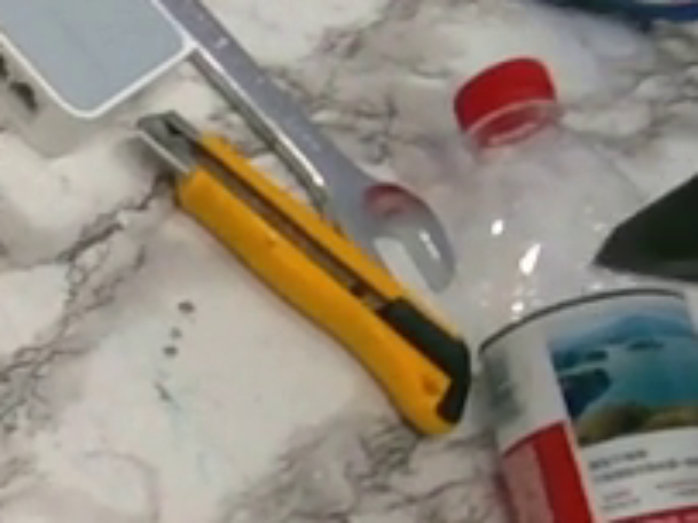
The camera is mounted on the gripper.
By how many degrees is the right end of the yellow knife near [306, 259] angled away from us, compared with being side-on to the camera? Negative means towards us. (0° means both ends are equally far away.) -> 6
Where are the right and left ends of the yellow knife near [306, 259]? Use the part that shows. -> [476, 407] and [145, 119]
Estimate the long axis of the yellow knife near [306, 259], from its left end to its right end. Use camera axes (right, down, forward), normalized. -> (0.72, 0.68, 0.13)
